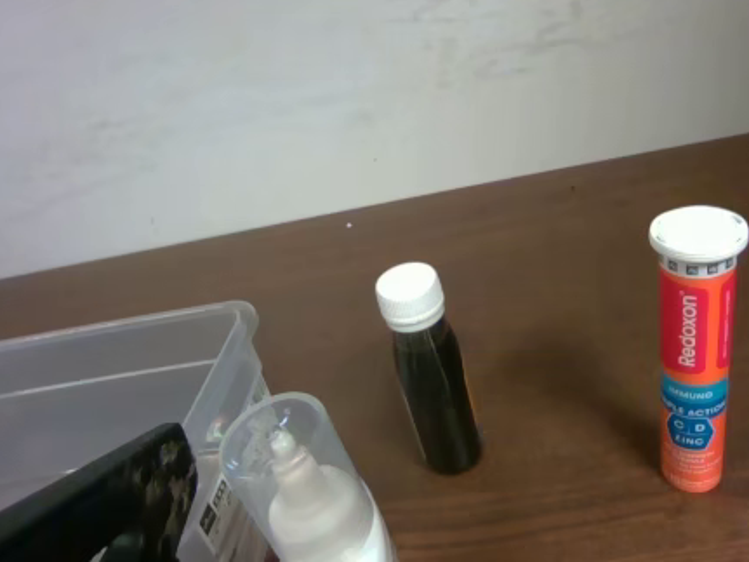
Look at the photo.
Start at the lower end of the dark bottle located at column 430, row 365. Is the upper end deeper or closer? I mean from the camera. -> closer
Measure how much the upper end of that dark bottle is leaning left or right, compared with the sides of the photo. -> 16 deg left
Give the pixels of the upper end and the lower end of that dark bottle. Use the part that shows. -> column 402, row 265 and column 460, row 471
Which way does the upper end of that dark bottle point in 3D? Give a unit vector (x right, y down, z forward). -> (-0.27, -0.87, -0.41)
